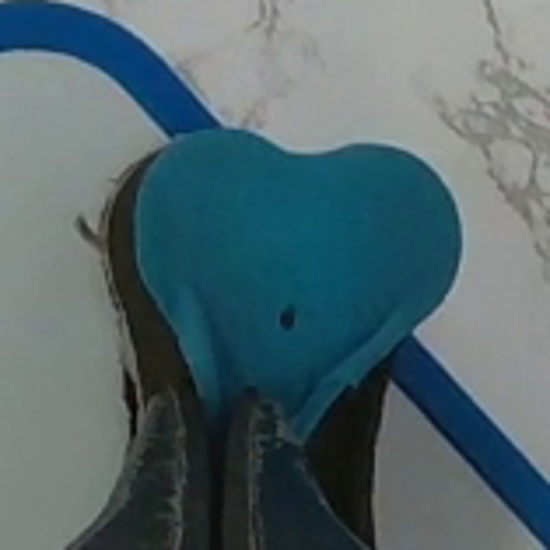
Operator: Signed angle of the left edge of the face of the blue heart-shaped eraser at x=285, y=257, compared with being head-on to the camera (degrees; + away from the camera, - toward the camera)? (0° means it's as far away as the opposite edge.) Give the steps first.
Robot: Normal (right, down, forward): (0.09, -0.09, -0.99)
Result: -6
